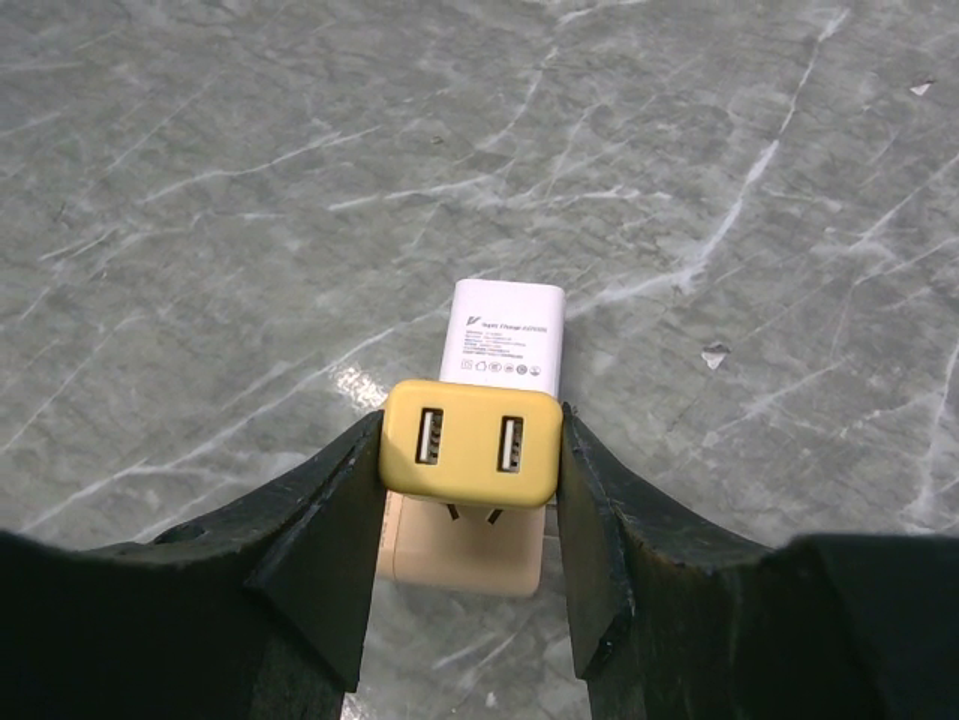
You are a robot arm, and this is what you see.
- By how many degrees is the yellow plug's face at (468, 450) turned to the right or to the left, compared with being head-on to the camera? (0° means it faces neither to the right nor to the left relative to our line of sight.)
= left by 3 degrees
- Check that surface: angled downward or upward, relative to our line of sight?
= up
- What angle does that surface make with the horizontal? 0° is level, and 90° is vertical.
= 6 degrees
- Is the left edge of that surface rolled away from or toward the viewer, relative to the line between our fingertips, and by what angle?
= 0 degrees
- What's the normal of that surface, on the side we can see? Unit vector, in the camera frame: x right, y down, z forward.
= (-0.03, -0.30, -0.95)
